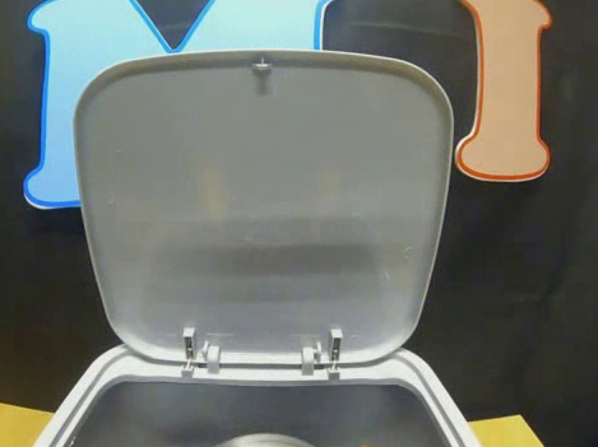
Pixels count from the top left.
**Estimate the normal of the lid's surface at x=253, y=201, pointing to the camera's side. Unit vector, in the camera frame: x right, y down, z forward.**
(0.05, 0.31, -0.95)

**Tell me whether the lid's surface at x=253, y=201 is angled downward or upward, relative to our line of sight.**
down

